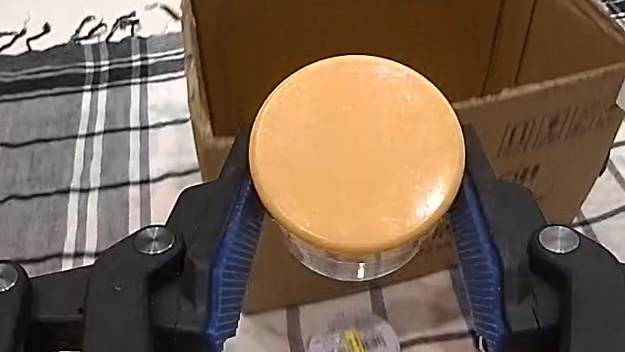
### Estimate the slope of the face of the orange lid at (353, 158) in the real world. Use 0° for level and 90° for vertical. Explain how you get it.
Normal (right, down, forward): x=-0.03, y=-0.32, z=-0.95
Up: x=-0.01, y=-0.64, z=-0.76
Result: 21 degrees

